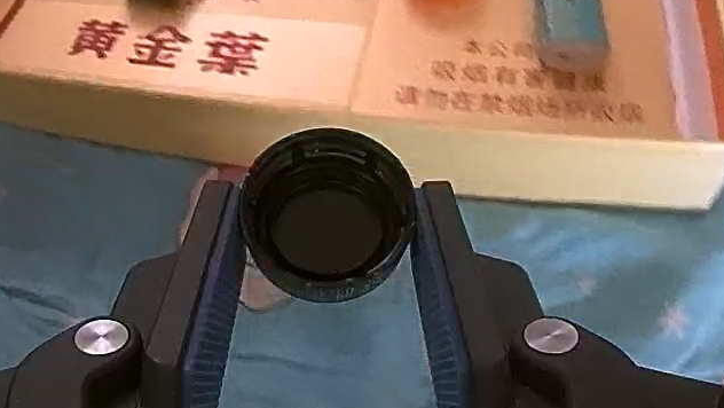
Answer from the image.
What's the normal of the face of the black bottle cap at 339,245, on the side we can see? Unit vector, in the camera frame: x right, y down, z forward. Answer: x=-0.04, y=-0.19, z=-0.98
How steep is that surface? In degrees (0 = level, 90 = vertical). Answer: 20 deg
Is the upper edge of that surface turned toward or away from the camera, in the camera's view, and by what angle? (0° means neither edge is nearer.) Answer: away from the camera by 8 deg
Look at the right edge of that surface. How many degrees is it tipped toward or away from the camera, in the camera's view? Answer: toward the camera by 4 deg
